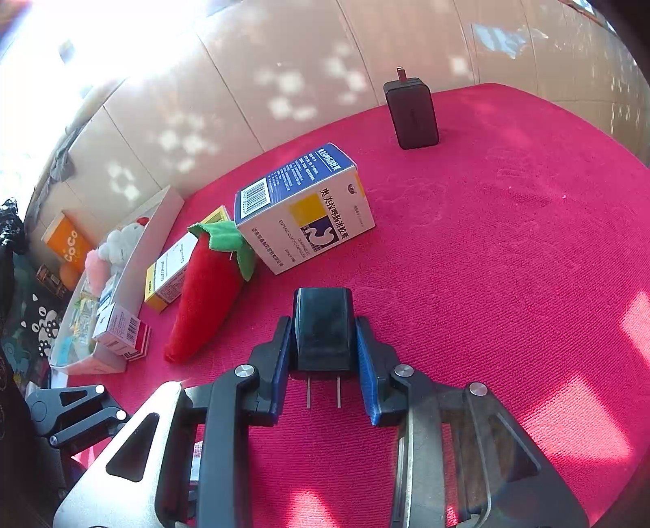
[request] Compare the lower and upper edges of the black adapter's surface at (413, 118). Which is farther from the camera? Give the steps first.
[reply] Normal (right, down, forward): [-0.13, 0.78, -0.61]
Result: the lower edge
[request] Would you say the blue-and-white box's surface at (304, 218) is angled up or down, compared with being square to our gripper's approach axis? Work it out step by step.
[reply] Normal (right, down, forward): [0.25, 0.65, -0.71]
Fingers: [-0.01, -0.25, 0.97]
Result: down
